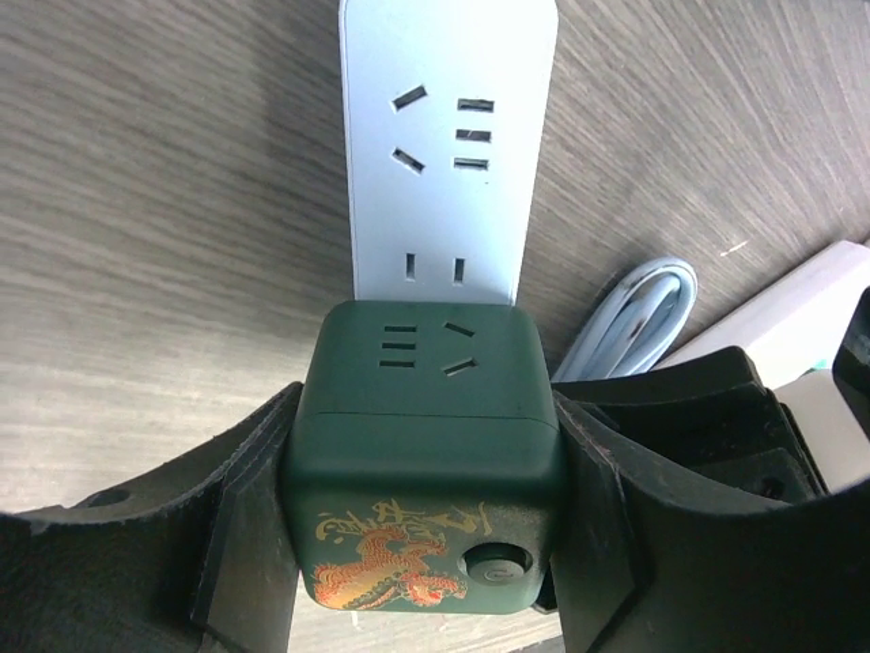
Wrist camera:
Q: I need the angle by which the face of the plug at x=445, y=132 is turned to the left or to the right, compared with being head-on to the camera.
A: right by 1 deg
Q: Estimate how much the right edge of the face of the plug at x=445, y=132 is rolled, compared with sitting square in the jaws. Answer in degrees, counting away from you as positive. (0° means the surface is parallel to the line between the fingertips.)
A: 0
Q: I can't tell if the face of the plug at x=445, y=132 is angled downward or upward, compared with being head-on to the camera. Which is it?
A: down
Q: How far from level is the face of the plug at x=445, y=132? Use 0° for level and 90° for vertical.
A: 30 deg
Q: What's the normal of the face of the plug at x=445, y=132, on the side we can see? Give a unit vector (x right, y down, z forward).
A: x=0.00, y=0.57, z=-0.83
